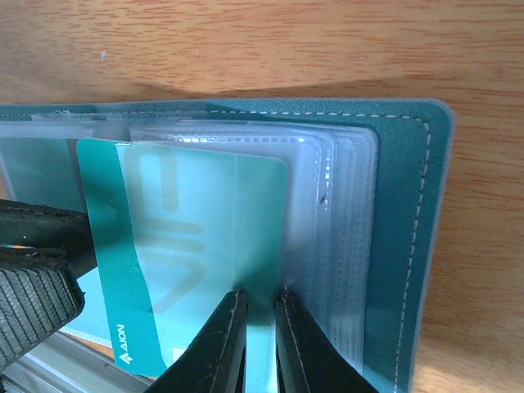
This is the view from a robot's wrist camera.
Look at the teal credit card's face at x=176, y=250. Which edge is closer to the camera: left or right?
Right.

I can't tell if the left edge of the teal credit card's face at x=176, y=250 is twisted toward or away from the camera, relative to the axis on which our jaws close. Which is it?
Away.

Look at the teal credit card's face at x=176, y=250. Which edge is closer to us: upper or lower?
Upper.

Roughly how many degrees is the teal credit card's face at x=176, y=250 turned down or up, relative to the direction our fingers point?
Up by 7°.

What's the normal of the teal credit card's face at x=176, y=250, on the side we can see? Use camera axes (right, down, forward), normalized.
x=-0.23, y=0.32, z=-0.92

